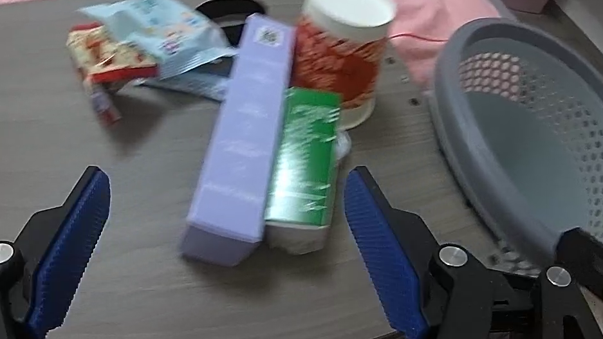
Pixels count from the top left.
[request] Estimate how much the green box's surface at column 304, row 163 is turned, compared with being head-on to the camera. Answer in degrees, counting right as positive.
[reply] 6
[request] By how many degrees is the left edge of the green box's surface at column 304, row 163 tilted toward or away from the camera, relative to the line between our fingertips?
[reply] away by 5°
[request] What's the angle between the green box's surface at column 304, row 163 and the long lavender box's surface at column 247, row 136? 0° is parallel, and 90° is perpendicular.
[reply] 17°
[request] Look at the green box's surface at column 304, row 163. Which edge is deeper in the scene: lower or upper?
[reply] upper
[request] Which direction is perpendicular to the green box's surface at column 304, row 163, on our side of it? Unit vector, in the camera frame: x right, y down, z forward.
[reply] [0.08, -0.46, -0.89]
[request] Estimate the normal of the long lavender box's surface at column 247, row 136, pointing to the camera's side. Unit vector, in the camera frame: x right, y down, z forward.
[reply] [0.36, -0.49, -0.79]
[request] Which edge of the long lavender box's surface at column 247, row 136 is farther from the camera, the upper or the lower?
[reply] upper
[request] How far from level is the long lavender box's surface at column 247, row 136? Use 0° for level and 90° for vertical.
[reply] 9°
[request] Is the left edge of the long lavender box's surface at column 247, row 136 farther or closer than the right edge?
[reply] closer
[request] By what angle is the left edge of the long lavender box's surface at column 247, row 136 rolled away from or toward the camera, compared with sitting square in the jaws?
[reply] toward by 12°
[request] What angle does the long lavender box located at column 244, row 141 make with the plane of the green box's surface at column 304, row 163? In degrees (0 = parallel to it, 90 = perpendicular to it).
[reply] 6°
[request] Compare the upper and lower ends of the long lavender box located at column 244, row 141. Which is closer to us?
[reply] lower
